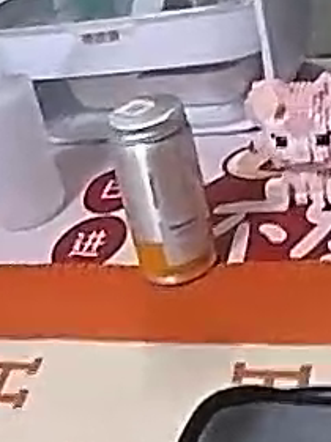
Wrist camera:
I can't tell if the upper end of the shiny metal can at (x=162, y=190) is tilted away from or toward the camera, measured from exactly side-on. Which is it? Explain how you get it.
Ends: upper (x=144, y=96); lower (x=182, y=283)
Axis, lower to upper (right, down, forward): x=-0.19, y=-0.87, z=-0.45
Result: toward

